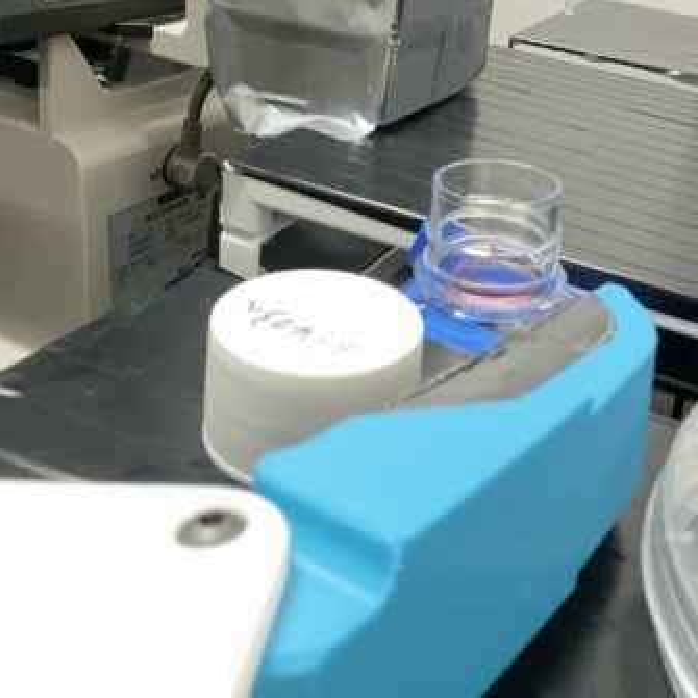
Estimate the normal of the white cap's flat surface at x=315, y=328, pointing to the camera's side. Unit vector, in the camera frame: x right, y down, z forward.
[0.05, -0.81, -0.59]
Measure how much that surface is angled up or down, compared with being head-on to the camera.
55° up
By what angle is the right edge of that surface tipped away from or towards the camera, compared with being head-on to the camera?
4° away
